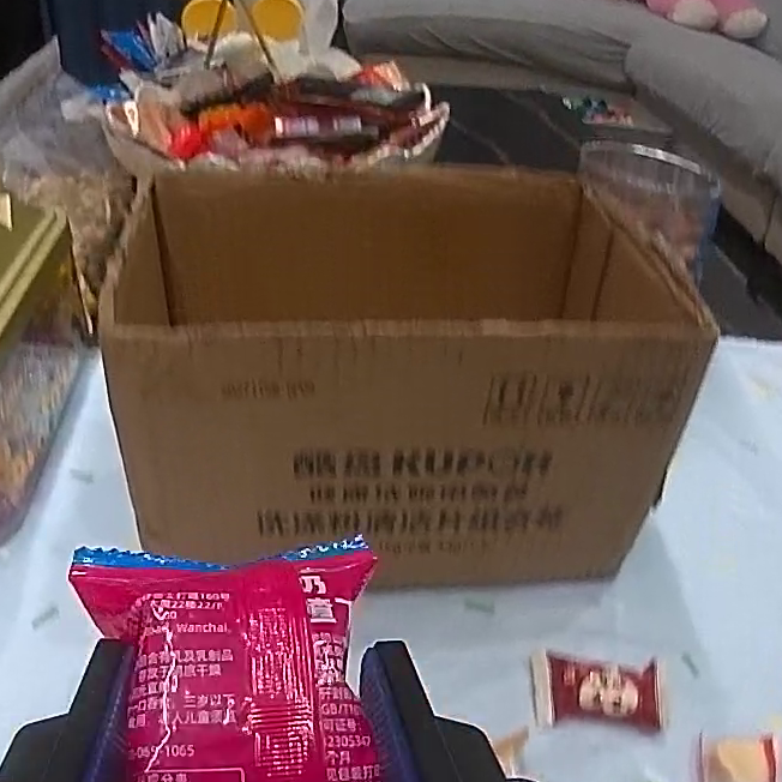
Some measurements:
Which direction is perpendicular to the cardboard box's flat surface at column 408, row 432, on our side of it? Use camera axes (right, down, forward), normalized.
x=0.11, y=0.63, z=-0.77
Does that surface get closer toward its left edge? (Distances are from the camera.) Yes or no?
Yes.
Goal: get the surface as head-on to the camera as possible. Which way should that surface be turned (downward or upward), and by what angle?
Turn it up by 43°.
